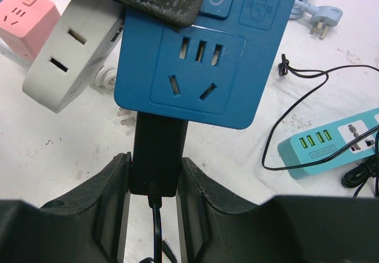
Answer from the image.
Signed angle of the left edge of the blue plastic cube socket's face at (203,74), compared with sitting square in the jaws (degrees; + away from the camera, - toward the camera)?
0
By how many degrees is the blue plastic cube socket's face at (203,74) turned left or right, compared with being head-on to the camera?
10 degrees right
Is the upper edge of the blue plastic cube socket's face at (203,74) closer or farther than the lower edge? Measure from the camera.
closer
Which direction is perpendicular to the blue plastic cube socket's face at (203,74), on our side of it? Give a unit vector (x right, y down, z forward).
(0.12, 0.37, -0.92)
